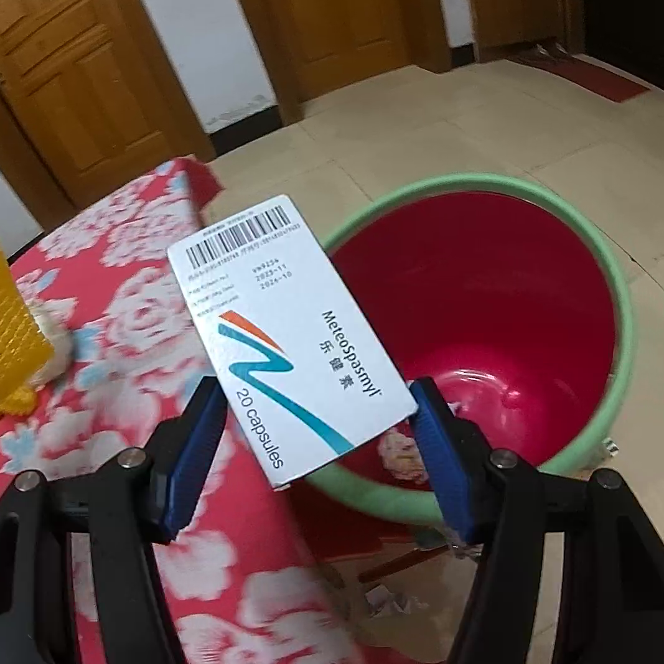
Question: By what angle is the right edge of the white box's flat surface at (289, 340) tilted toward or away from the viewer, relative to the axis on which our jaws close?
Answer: 0 deg.

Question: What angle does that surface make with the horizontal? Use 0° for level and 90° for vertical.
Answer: 25 deg.

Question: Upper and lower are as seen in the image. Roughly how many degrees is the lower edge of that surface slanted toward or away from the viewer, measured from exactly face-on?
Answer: Toward the viewer by 15 deg.

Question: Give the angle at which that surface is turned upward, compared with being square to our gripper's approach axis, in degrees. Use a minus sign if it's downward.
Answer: 38

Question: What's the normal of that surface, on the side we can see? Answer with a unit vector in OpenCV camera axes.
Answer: [0.04, -0.28, -0.96]

